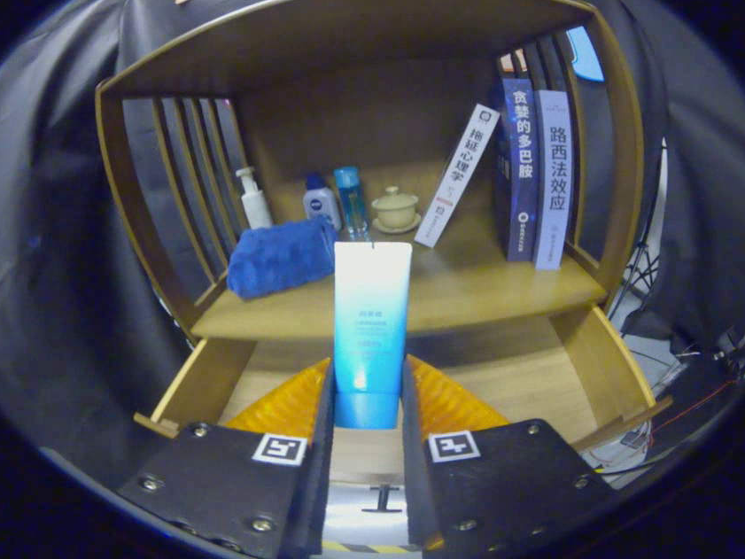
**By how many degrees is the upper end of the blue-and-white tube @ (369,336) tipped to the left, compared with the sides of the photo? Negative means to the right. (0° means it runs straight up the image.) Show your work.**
Ends: upper (372,241); lower (366,429)
Result: -2

